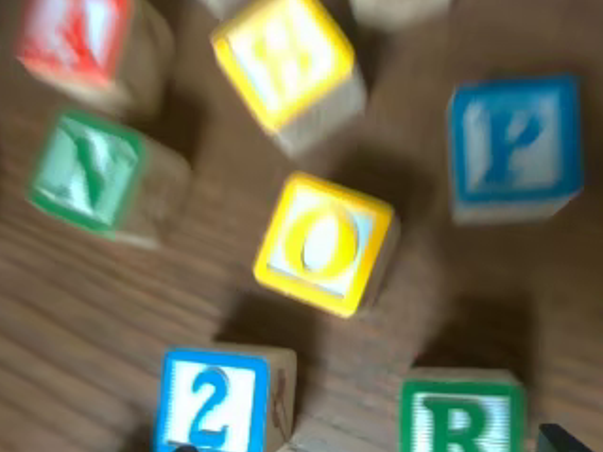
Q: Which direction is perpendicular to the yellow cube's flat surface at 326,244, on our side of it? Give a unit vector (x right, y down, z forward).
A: [-0.23, -0.13, -0.96]
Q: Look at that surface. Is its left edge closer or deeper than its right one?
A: deeper
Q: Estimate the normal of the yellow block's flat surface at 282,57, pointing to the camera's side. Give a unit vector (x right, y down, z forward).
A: [-0.23, -0.12, -0.96]
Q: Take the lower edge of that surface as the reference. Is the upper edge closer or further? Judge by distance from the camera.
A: further
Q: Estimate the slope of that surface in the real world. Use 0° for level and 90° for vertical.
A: 0°
